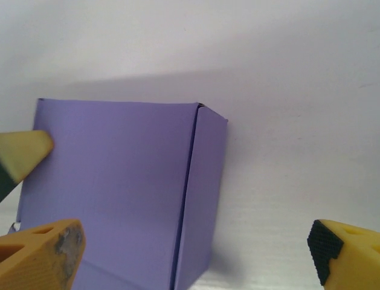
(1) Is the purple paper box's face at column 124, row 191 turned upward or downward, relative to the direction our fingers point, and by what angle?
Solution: up by 33°
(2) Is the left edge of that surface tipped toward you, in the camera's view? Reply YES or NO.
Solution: NO
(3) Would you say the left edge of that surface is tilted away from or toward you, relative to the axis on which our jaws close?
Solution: away
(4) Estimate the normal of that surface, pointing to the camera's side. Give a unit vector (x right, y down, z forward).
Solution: (-0.47, -0.10, -0.88)
